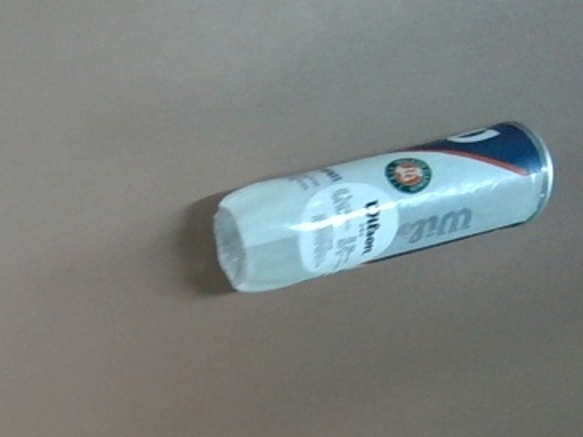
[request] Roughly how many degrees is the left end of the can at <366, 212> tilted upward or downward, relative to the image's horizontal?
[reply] 15 deg downward
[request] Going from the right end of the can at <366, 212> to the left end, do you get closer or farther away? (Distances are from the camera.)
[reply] closer
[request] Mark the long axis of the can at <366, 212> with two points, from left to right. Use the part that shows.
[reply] <217, 252> and <552, 162>
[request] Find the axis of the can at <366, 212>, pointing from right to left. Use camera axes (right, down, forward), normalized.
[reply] [-0.89, 0.21, -0.39]
